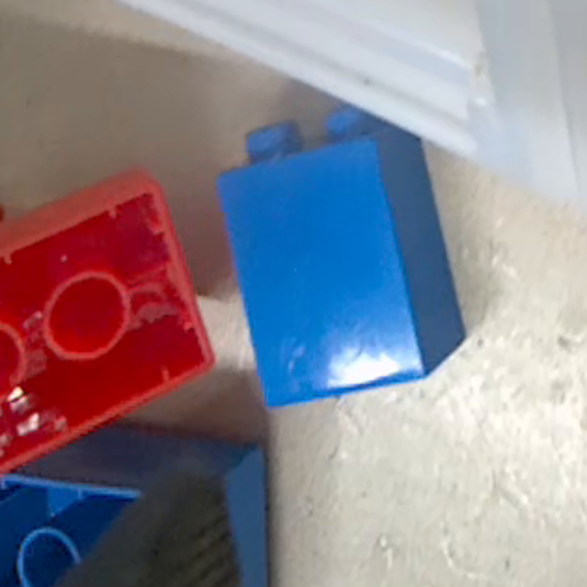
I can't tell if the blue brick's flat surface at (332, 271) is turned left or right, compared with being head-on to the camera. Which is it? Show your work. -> Normal (right, down, forward): x=-0.50, y=0.29, z=-0.81
Result: left
